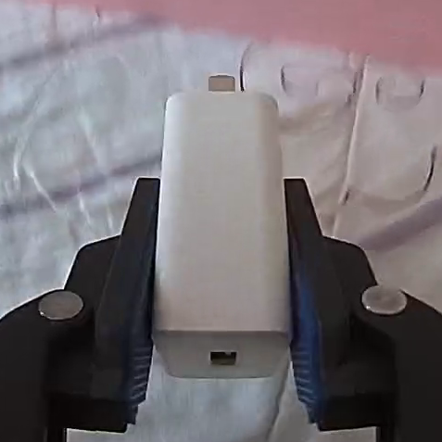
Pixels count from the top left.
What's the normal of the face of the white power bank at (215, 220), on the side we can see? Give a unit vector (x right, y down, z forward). [0.00, -0.44, -0.90]
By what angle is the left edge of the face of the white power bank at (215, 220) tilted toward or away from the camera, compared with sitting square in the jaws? away from the camera by 1 degree
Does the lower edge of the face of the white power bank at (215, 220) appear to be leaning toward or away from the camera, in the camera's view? toward the camera
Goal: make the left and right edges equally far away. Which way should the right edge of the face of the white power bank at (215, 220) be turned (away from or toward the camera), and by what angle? turn it away from the camera by 1 degree
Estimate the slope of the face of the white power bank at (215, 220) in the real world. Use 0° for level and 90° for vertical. 5 degrees
